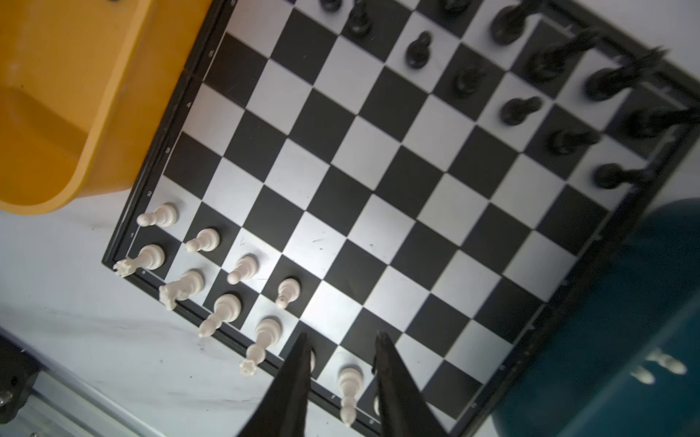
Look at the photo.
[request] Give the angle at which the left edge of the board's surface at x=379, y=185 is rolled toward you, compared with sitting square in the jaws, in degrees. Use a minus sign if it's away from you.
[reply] -5
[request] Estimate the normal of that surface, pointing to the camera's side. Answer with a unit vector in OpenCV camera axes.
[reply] [-0.04, 0.16, -0.99]
